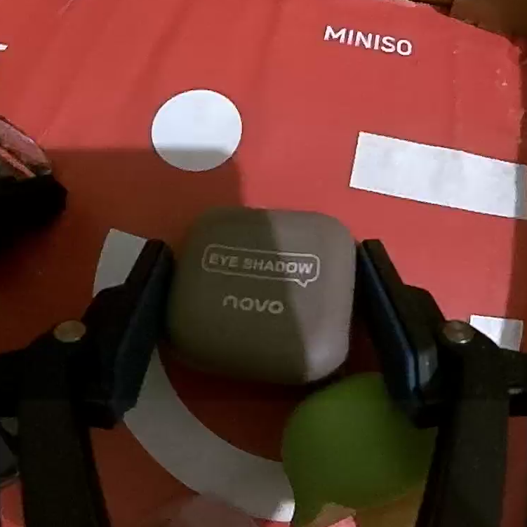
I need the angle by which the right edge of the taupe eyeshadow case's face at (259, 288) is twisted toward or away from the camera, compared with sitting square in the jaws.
3 degrees toward

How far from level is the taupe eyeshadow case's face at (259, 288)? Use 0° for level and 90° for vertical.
10 degrees

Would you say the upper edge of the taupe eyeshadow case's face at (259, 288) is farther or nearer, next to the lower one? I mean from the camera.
Farther

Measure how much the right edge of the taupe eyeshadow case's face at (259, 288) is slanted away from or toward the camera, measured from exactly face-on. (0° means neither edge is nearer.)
3 degrees toward

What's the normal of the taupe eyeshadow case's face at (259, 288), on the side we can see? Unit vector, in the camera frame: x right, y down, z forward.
x=-0.05, y=-0.35, z=-0.94

